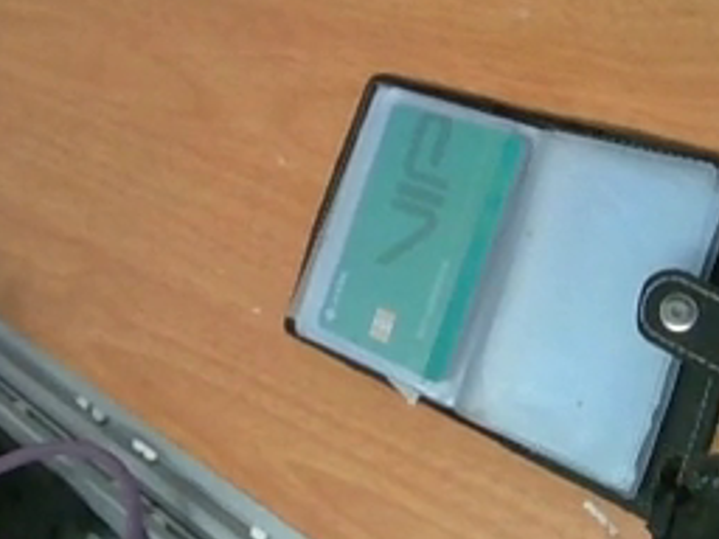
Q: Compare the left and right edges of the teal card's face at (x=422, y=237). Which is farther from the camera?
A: The left edge.
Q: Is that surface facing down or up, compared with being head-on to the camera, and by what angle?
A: Up by 11 degrees.
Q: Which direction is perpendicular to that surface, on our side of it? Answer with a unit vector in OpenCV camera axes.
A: (-0.58, -0.14, -0.80)
